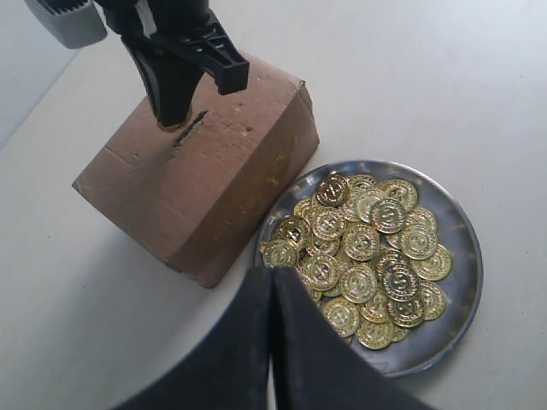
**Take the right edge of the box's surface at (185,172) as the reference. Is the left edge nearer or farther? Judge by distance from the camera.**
Farther.

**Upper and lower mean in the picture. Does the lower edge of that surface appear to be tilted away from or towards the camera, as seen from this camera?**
Towards the camera.

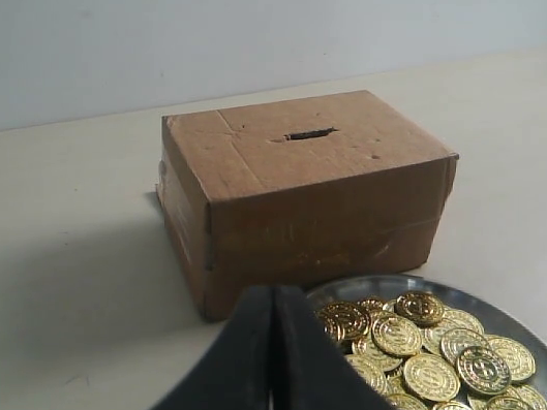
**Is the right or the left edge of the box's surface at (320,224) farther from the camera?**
The right edge.

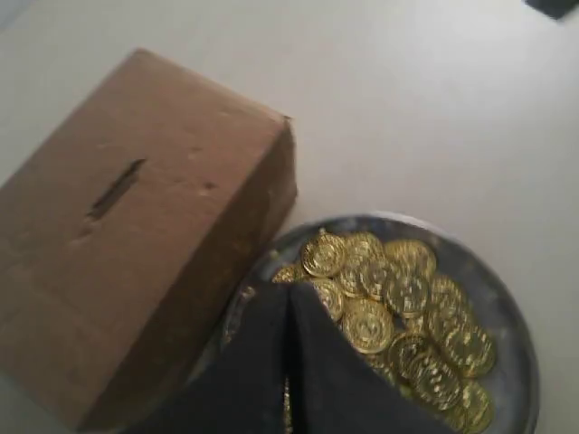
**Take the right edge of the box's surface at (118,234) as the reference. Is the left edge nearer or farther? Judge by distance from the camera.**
Farther.

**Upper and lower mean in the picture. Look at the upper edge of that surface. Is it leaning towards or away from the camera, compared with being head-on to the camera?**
Away from the camera.

